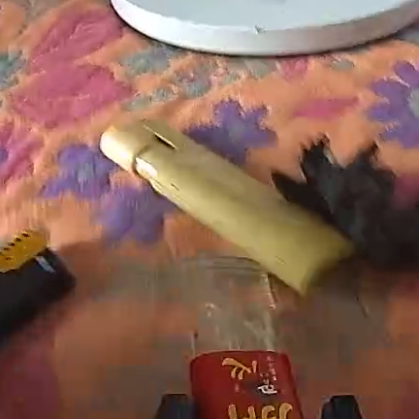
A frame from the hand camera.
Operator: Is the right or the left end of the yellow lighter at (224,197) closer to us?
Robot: The right end
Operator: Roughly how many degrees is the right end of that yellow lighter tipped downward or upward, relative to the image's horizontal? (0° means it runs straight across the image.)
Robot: 34 degrees downward
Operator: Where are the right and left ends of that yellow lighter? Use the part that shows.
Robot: (337,273) and (110,122)
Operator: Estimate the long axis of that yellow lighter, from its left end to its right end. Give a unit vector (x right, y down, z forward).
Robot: x=0.71, y=0.49, z=-0.50
